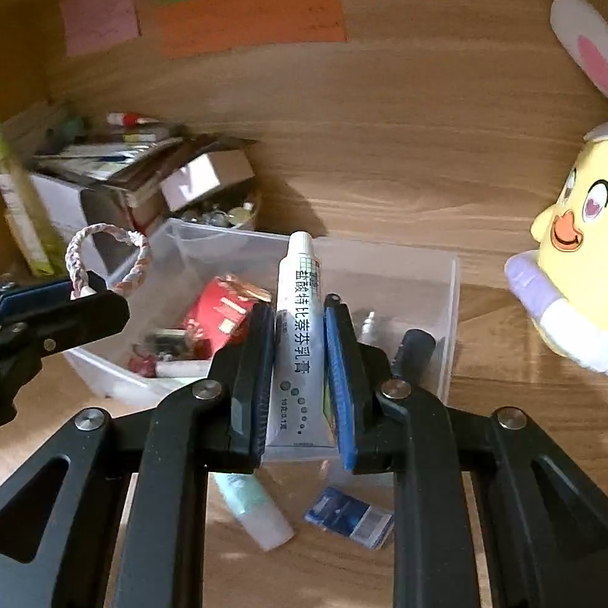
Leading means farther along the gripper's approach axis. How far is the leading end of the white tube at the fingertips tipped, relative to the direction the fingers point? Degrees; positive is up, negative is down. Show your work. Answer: Ends: upper [298, 232]; lower [298, 458]
Axis, lower to upper (right, down, forward): [-0.01, -0.84, 0.55]
Fingers: [-0.02, -0.45, 0.89]
Result: 30
